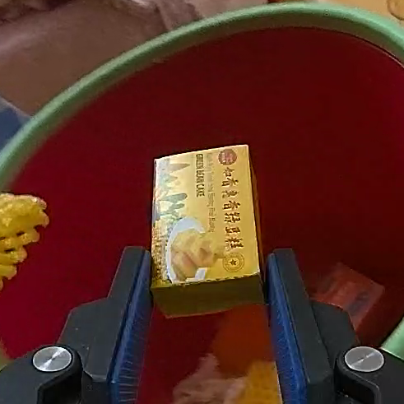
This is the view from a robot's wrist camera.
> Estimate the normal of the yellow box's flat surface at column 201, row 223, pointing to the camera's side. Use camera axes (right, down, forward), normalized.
x=-0.19, y=-0.58, z=-0.79
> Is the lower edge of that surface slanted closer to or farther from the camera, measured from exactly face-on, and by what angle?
34° closer to the camera.
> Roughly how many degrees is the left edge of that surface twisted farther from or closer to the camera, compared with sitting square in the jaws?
10° farther from the camera.
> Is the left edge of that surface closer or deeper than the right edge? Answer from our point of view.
Deeper.
